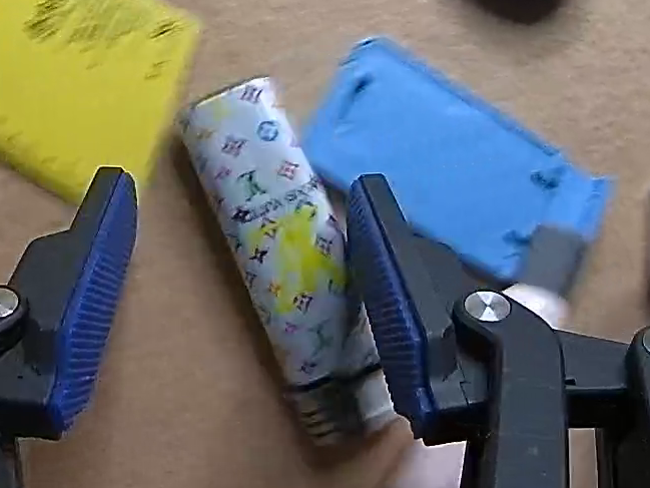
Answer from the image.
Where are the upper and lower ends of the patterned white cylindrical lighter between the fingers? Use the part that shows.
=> (224, 88) and (354, 433)
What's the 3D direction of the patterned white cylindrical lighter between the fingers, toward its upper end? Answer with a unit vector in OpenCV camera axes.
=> [-0.36, -0.93, -0.06]
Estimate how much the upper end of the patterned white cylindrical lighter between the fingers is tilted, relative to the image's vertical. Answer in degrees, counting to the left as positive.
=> 21
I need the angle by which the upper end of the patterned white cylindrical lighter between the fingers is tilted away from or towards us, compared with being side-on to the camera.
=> 4° towards
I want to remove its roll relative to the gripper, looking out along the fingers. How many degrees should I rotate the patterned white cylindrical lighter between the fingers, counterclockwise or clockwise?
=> Turn it 24° CW
